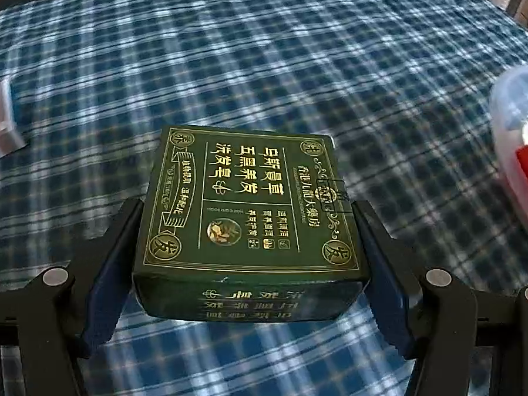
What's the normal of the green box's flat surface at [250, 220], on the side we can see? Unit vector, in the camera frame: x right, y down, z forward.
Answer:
(0.12, -0.63, -0.77)
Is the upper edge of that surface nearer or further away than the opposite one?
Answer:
further away
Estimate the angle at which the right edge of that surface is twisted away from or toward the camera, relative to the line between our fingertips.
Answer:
away by 4°
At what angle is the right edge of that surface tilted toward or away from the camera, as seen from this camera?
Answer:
away by 7°
